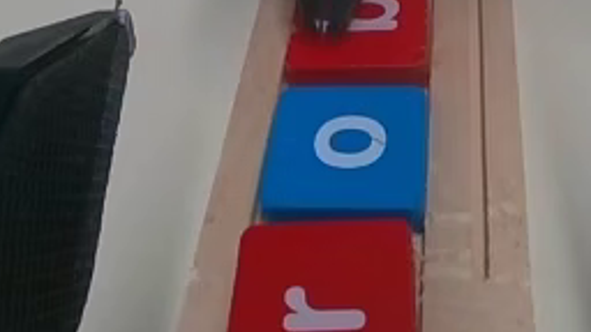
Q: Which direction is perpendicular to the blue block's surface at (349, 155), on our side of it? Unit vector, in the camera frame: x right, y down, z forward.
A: x=-0.13, y=-0.64, z=-0.75
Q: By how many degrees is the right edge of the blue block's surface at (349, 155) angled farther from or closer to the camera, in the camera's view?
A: closer by 7 degrees
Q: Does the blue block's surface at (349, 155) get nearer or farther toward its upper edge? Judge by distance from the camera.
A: farther
